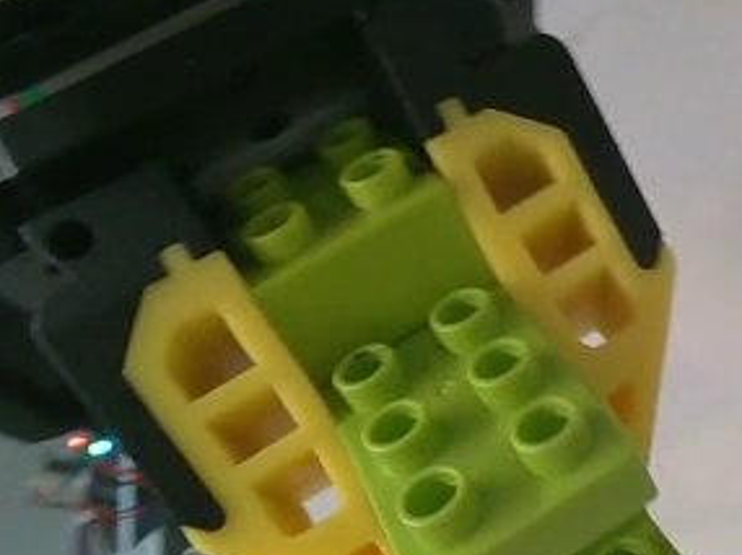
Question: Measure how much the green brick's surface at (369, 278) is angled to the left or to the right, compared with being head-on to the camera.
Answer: 9° to the right

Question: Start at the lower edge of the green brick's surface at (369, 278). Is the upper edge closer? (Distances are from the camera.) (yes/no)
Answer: Yes

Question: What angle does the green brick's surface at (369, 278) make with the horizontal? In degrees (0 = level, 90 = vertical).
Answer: 75°

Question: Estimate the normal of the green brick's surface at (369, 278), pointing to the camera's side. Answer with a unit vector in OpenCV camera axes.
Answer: [0.16, 0.29, -0.94]

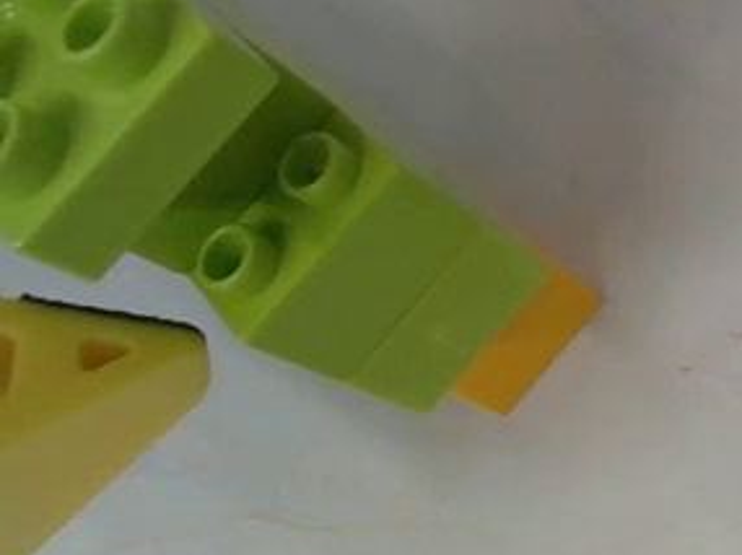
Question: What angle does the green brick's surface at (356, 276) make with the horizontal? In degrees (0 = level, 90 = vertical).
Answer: 90°

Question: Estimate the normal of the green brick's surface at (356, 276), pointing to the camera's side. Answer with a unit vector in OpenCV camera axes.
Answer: [0.51, 0.47, -0.72]

